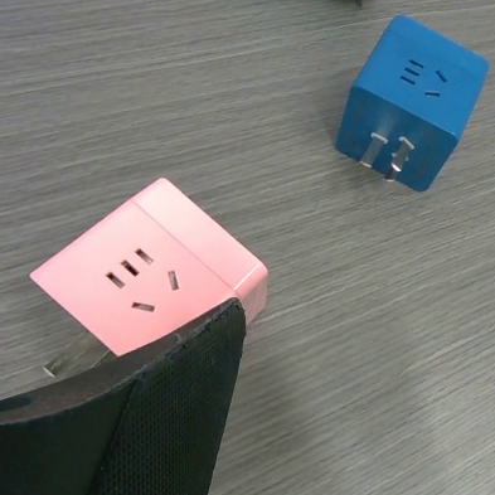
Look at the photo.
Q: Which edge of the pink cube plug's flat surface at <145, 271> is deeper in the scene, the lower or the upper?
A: Upper.
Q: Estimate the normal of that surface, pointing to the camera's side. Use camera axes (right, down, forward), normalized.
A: (0.00, -0.37, -0.93)
